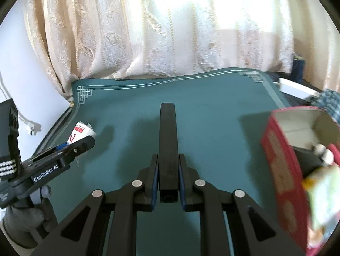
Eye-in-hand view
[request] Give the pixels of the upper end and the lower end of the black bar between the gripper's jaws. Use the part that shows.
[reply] [168, 102] and [169, 202]
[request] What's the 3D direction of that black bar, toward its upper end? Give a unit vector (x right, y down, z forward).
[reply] (-0.02, -0.77, 0.64)
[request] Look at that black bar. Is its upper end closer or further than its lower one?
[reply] Further.
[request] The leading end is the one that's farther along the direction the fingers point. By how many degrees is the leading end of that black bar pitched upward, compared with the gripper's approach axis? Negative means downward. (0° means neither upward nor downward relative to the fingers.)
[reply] 34
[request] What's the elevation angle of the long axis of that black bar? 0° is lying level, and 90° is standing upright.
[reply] 6°.
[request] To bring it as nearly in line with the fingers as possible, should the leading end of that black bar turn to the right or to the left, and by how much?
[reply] 0°.
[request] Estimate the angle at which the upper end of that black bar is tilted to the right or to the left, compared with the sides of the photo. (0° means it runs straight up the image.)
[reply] 1° left.
